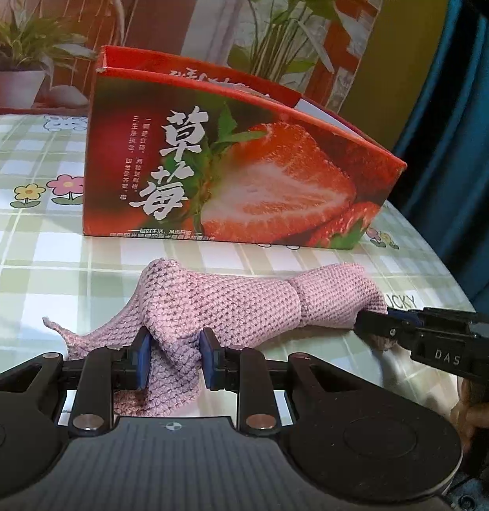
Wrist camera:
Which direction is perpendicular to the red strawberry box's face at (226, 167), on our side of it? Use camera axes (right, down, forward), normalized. [0.35, 0.70, -0.63]
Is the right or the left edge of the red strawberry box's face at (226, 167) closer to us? left
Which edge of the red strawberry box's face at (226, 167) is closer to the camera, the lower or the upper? upper
